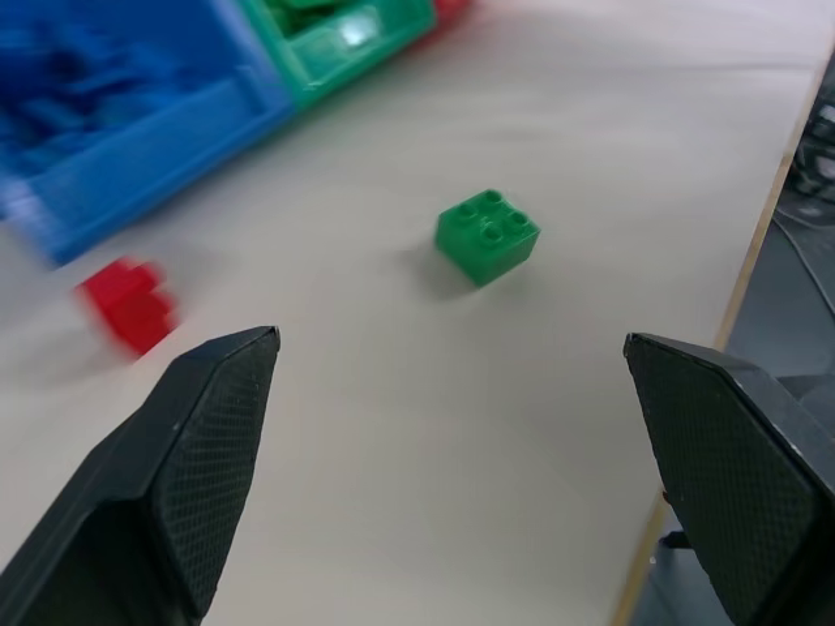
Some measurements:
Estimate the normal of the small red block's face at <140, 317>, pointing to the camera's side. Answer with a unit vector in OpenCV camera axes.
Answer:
x=0.75, y=0.48, z=-0.45
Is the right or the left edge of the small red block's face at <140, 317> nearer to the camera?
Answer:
Left
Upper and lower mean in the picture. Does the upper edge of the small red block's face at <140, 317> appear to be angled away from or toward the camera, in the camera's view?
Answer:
Toward
